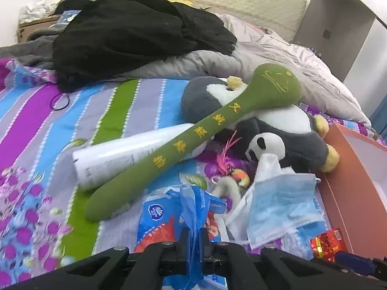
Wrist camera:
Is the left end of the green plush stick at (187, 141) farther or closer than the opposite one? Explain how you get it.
Ends: left (86, 217); right (292, 72)
Axis, right to left (right, down, forward): (-0.76, 0.54, -0.36)
Result: closer
